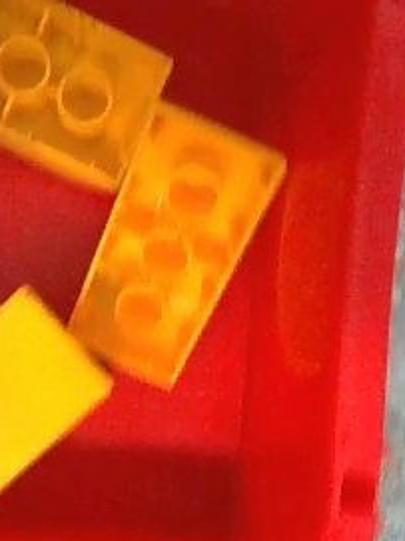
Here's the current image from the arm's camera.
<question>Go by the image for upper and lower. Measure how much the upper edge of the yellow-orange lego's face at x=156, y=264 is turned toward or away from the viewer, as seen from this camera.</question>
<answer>3 degrees toward</answer>
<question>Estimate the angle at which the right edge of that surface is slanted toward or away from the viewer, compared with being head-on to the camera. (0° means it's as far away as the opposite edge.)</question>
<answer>6 degrees toward</answer>
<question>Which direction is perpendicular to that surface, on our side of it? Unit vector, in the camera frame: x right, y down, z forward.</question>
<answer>(-0.05, 0.06, -1.00)</answer>
